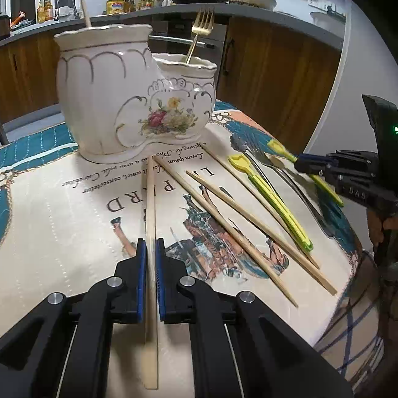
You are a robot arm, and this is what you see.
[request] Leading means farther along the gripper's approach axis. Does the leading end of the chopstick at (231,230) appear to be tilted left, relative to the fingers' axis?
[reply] Yes.
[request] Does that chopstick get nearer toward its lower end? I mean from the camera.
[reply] Yes.
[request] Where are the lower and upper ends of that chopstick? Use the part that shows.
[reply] (298,306) and (155,157)
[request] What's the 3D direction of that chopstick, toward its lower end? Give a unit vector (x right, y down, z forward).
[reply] x=0.68, y=0.65, z=-0.33
